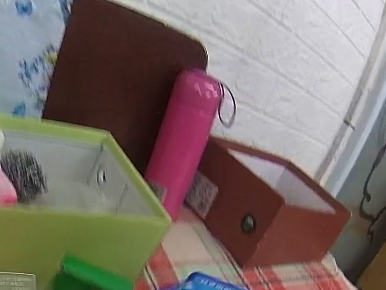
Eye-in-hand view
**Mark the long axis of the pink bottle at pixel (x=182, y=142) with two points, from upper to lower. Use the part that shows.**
(x=202, y=71) and (x=158, y=213)

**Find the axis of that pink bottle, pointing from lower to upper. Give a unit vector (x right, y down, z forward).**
x=0.32, y=-0.93, z=-0.20

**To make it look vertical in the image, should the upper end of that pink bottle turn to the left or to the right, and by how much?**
Turn it 17 deg to the left.

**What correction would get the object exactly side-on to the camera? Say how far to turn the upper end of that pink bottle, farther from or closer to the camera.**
Turn it 12 deg farther from the camera.

